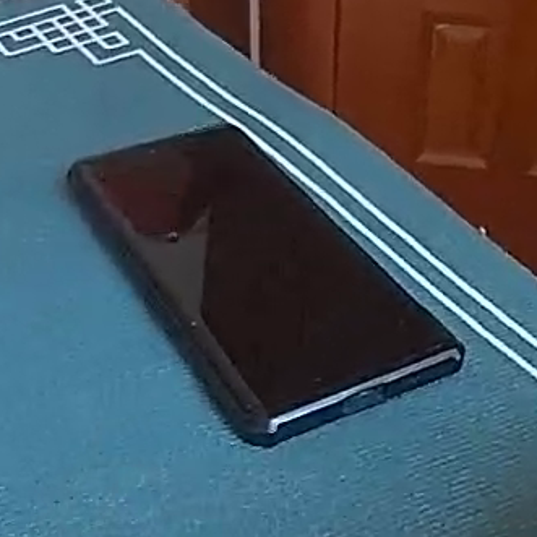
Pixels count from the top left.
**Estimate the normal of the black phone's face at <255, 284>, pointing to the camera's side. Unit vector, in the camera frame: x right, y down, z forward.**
(0.01, -0.80, -0.60)

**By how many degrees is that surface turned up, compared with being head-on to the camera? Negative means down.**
52

